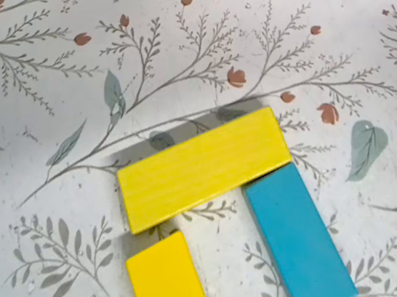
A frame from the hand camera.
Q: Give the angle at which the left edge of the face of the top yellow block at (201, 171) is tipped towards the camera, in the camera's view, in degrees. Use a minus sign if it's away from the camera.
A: 2
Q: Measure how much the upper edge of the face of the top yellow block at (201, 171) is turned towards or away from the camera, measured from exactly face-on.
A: 5° away.
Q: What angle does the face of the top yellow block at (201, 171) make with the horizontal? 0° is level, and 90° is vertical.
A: 1°.
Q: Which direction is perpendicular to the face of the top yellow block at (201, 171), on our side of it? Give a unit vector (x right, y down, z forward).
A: x=0.04, y=-0.12, z=-0.99
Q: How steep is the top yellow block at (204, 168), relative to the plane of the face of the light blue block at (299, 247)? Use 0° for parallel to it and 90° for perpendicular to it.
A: 0°.
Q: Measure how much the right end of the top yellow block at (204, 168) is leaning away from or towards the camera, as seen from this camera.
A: 5° away.
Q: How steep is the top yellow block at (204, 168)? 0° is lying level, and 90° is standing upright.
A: 0°.
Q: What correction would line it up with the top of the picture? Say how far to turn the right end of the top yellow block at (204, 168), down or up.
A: Turn it 25° down.
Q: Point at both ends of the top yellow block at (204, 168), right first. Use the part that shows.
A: (281, 133) and (124, 205)
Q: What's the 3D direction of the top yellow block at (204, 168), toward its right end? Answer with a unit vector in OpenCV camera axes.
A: x=0.93, y=-0.36, z=0.08
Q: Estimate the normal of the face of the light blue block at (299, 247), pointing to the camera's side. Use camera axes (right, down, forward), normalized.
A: x=0.03, y=-0.14, z=-0.99
